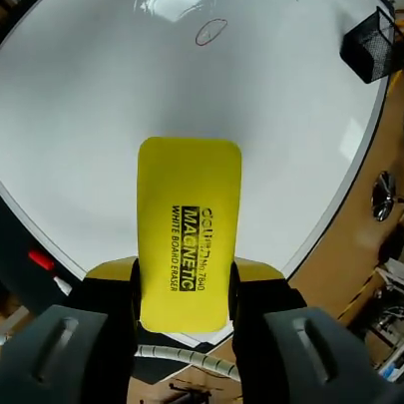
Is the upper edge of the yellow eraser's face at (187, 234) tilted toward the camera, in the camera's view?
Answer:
Yes
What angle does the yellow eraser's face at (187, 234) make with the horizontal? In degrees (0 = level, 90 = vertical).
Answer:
5°
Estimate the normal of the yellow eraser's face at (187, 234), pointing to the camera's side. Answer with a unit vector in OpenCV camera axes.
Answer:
[0.12, 0.08, -0.99]
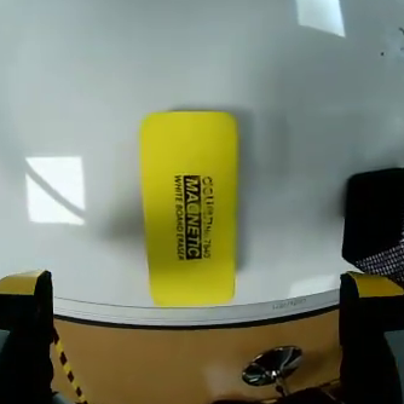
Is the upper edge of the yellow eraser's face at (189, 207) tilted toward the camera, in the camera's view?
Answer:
Yes
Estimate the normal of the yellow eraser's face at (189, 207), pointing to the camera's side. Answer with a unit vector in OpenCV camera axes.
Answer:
[0.10, 0.22, -0.97]
